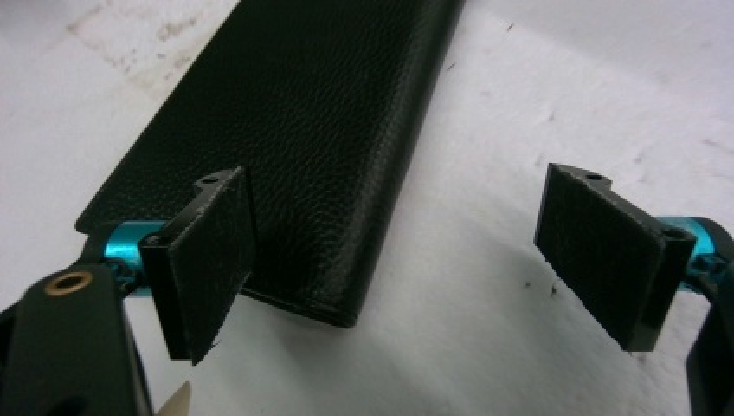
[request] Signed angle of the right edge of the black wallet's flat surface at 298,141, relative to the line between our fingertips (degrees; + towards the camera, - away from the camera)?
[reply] 11
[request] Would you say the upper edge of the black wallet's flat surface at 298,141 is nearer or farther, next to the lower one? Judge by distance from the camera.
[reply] farther
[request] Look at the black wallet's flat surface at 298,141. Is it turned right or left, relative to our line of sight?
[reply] left
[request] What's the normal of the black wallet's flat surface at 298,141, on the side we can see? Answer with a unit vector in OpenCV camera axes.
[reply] x=-0.18, y=-0.45, z=-0.88
